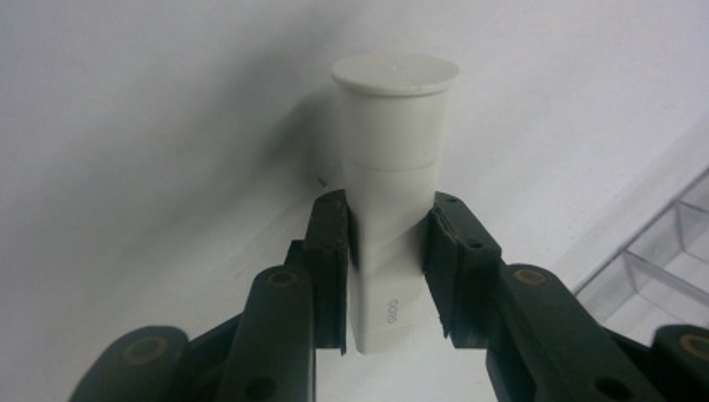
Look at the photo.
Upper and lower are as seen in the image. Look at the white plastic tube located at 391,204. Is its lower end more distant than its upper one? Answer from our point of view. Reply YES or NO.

YES

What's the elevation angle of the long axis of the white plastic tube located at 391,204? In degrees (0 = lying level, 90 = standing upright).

3 degrees

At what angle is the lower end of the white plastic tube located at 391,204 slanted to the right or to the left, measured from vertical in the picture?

1 degree to the left

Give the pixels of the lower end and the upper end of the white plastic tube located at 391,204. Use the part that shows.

387,354 and 395,54

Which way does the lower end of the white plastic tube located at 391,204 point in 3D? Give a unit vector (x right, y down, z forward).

[0.03, 0.86, 0.52]

